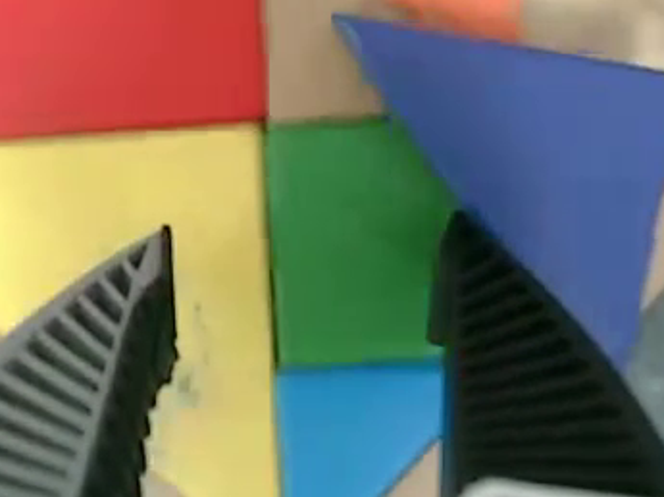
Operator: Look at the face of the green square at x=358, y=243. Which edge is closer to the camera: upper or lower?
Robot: the upper edge
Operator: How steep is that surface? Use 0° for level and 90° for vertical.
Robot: 1 degree
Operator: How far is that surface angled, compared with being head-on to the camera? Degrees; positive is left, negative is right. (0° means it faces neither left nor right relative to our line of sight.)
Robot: -3
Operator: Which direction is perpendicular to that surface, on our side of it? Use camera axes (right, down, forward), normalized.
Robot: (0.02, 0.18, -0.98)
